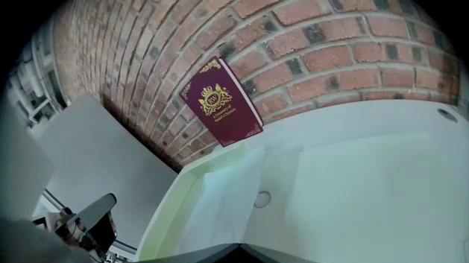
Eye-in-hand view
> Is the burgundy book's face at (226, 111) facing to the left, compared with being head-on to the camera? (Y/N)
Y
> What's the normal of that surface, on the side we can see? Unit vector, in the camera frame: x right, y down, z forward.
[-0.31, 0.48, -0.82]
